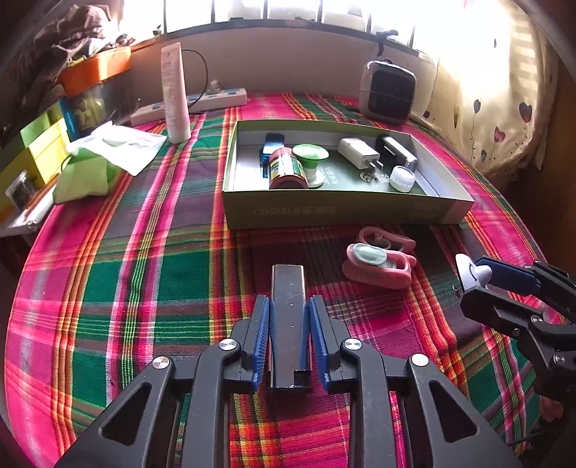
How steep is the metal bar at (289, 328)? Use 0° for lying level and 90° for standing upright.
1°
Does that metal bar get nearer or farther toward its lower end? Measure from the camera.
Nearer
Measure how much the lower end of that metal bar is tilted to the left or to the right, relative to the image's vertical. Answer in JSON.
{"direction": "right", "degrees": 1}
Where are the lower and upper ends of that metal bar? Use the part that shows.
(290, 391) and (288, 264)
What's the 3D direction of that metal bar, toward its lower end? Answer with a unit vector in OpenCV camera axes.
x=0.01, y=0.76, z=-0.65
